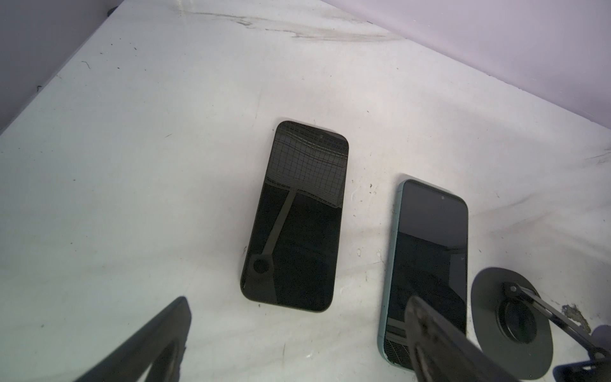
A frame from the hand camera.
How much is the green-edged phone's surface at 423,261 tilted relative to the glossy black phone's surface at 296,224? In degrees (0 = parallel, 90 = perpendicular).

2 degrees

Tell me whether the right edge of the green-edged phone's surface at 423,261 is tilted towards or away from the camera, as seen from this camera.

away

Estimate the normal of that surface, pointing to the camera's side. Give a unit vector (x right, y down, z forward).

x=0.20, y=-0.30, z=-0.93

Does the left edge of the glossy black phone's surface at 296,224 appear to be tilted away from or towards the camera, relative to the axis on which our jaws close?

towards

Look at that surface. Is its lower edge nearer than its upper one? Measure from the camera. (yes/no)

yes

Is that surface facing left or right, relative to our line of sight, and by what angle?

11 degrees right

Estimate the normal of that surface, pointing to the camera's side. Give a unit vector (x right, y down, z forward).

x=0.23, y=-0.30, z=-0.93

